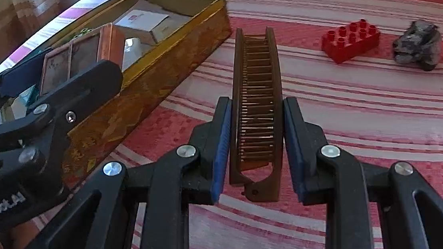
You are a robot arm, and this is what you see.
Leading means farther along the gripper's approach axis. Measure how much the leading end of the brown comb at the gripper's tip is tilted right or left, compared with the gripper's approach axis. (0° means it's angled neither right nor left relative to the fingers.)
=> 0 degrees
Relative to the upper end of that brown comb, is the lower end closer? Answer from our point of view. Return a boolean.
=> true
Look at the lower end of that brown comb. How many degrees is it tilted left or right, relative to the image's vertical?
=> 0 degrees
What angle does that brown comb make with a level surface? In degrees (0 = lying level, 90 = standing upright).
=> 16 degrees
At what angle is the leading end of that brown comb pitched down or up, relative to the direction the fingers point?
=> 36 degrees up
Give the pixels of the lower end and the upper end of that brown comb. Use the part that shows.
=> column 255, row 201 and column 256, row 28
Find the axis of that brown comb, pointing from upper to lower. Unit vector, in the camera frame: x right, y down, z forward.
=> [-0.07, 0.94, -0.33]
